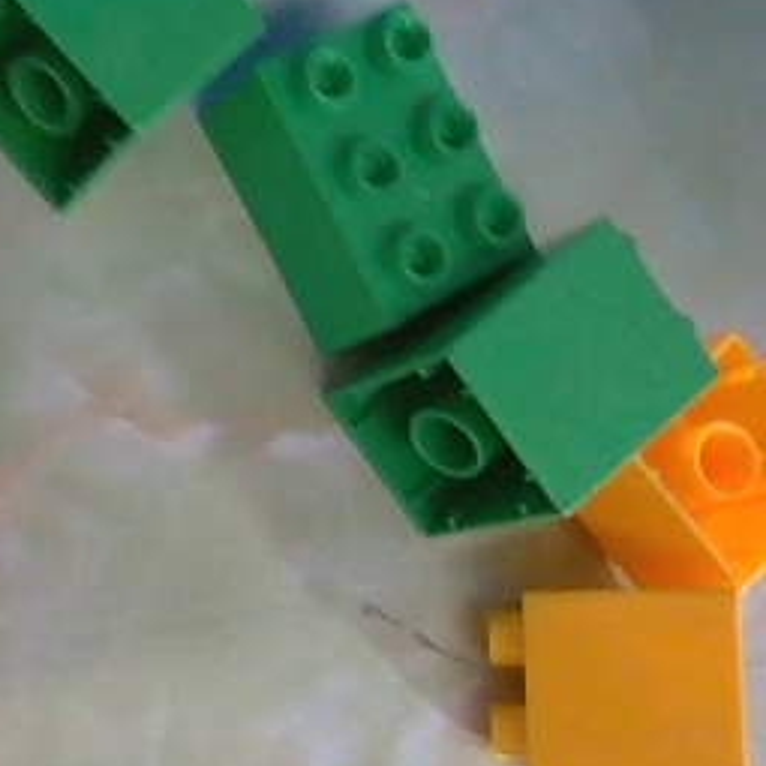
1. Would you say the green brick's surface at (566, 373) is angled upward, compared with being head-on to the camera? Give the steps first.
Normal (right, down, forward): [0.58, -0.22, -0.79]
Result: Yes.
